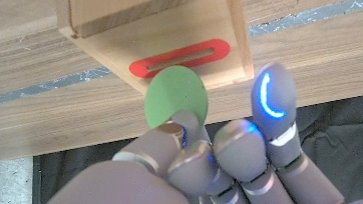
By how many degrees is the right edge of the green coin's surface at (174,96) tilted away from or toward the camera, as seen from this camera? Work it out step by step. Normal (right, down, forward): [-0.37, -0.24, -0.90]
Result: Toward the camera by 24 deg.
